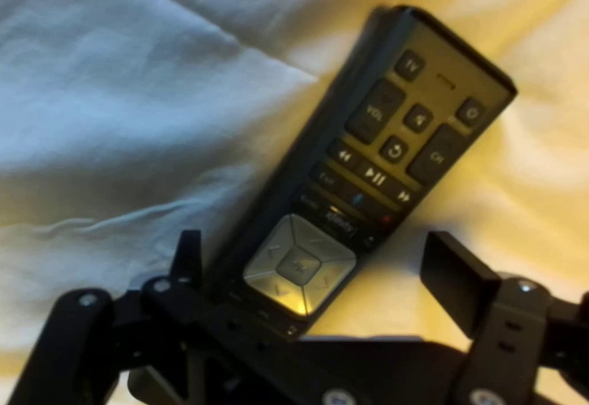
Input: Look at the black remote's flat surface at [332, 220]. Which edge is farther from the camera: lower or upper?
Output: the lower edge
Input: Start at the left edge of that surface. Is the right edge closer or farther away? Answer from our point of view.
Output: farther away
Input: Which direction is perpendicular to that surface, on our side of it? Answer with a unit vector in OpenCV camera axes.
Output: [0.14, 0.29, -0.95]
